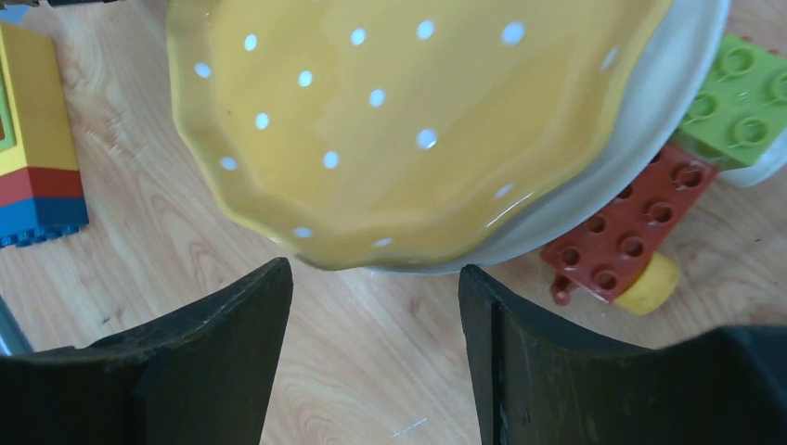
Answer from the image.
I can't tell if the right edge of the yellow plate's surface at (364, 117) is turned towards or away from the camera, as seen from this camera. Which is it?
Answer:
Towards.
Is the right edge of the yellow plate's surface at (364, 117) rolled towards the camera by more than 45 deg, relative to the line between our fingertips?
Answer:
Nope.
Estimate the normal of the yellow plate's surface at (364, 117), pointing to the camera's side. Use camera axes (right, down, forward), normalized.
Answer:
x=-0.35, y=0.09, z=-0.93
